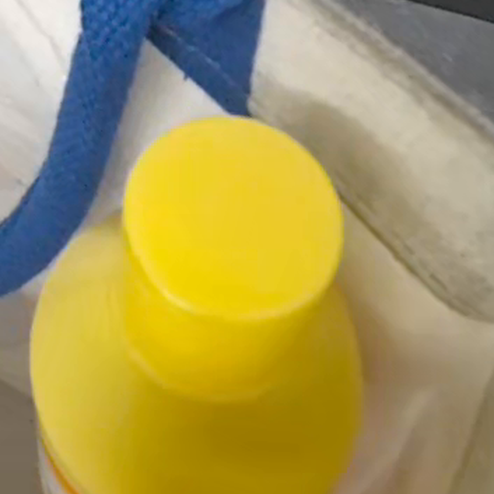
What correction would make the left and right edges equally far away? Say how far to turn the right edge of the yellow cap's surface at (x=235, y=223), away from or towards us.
Turn it 9 deg towards us.
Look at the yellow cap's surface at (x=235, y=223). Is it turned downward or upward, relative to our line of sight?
Up.
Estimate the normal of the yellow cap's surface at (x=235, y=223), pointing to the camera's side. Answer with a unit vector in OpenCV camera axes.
[0.15, -0.40, -0.90]
